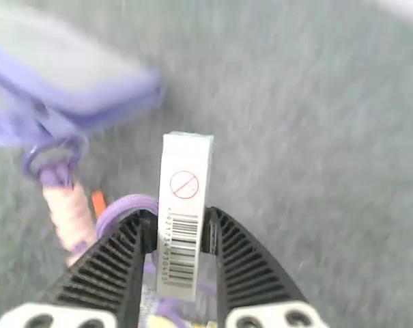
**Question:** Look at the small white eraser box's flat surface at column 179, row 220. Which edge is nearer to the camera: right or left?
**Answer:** The right edge

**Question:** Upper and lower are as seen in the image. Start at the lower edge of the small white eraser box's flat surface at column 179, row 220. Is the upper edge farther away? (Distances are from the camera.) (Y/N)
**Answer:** N

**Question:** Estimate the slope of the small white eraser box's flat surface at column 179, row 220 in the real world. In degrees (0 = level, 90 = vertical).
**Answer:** 35°

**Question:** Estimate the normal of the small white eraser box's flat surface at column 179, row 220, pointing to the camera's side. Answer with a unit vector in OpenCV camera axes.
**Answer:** (-0.09, 0.23, -0.97)

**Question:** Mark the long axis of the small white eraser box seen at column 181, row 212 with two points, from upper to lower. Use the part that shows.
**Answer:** column 187, row 132 and column 174, row 300

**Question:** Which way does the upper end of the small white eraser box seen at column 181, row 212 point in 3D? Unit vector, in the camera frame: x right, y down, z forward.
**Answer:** (0.09, -0.97, -0.24)

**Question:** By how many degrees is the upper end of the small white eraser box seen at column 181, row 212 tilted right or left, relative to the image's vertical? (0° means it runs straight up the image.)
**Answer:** 5° right

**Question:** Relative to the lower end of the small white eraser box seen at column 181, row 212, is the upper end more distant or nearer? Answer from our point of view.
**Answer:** Nearer

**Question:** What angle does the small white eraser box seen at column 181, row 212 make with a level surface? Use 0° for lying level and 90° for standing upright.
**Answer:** 34°

